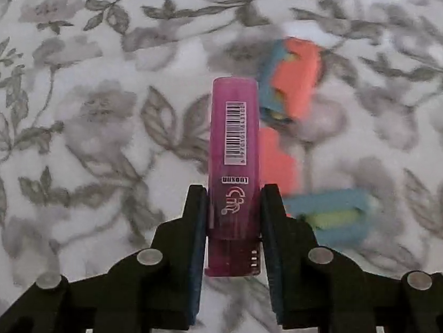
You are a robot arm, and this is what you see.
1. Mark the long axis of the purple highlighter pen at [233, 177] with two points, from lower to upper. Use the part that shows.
[233, 276] and [233, 77]
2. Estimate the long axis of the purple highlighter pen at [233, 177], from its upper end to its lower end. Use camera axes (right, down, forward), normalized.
x=-0.01, y=0.97, z=-0.24
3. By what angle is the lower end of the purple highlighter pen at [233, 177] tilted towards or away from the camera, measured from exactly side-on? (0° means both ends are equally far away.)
13° towards the camera.
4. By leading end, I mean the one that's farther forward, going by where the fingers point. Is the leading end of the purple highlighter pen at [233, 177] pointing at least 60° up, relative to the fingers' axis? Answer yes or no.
No.
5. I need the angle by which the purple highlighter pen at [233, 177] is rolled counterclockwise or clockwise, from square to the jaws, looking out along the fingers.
0°.
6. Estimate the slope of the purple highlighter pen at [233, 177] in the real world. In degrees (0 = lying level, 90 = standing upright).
4°.
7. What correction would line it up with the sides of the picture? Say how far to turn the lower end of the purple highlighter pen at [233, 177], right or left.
0°.
